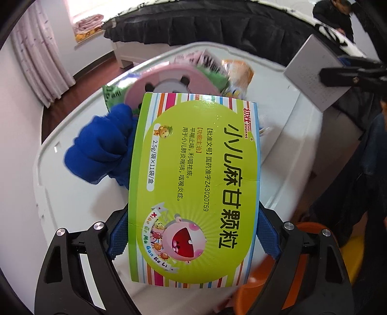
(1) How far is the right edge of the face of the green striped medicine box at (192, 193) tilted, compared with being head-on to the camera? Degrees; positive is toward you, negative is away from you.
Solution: -2
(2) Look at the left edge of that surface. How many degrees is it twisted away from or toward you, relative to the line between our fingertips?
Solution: 1° toward me
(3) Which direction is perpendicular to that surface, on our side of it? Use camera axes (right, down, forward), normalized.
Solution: [0.03, -0.21, -0.98]
